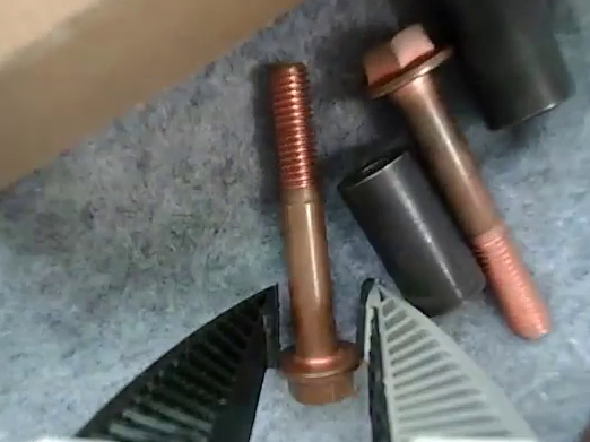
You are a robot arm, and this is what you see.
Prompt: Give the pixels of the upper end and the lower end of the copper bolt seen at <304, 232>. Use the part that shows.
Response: <285, 62> and <323, 404>

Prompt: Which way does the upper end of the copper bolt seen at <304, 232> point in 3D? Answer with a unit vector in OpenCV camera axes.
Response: (-0.11, -0.99, -0.08)

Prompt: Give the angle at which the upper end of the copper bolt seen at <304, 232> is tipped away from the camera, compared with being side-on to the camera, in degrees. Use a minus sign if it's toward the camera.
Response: -7

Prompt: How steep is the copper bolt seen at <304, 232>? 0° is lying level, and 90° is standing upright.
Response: 7°

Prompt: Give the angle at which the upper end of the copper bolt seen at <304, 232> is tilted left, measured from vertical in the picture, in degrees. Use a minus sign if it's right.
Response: 6

